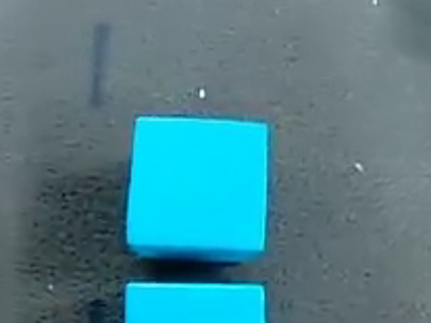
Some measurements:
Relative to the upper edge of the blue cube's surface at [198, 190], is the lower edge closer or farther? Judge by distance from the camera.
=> closer
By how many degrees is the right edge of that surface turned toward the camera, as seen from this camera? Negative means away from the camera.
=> -1
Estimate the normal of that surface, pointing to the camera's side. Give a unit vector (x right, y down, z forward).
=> [0.06, -0.31, -0.95]
